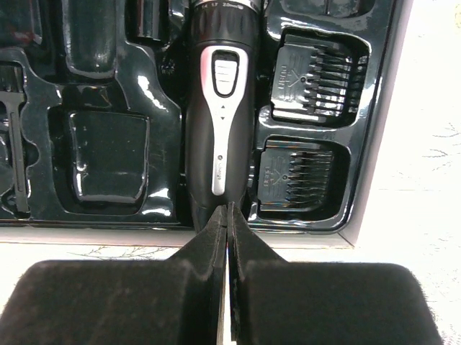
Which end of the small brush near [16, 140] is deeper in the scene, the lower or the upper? the lower end
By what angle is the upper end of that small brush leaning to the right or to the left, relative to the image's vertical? to the left by 5 degrees
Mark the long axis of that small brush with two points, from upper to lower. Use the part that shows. [9, 64] and [22, 213]
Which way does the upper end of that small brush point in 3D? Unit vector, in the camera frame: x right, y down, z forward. (0.12, -0.96, -0.25)
